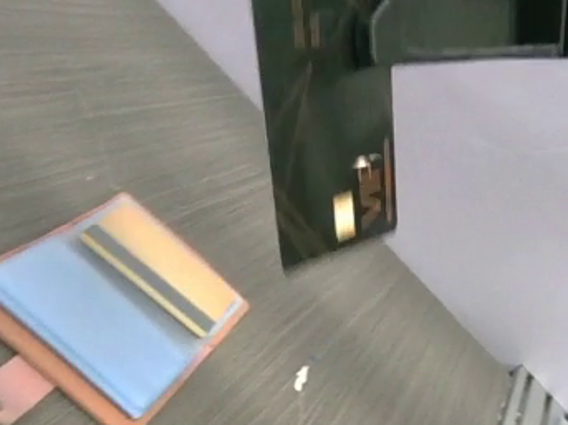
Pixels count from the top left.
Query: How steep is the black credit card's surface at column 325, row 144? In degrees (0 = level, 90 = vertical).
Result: 51 deg
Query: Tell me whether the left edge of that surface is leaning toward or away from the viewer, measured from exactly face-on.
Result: Toward
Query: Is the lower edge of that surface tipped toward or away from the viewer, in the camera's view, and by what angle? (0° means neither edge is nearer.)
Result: Away by 3 deg
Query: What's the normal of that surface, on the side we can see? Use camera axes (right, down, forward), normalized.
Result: (0.63, 0.10, -0.77)
